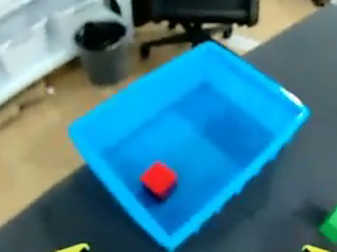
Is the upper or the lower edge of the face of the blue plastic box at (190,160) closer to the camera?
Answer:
the lower edge
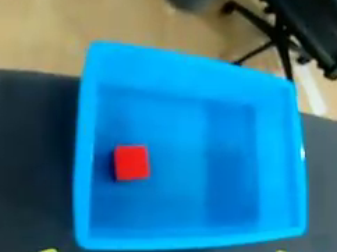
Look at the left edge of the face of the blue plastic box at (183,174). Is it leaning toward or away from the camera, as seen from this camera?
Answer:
toward the camera
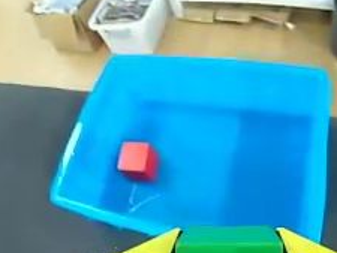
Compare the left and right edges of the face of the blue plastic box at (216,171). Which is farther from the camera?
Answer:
the left edge
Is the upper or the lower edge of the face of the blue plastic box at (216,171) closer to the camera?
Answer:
the lower edge
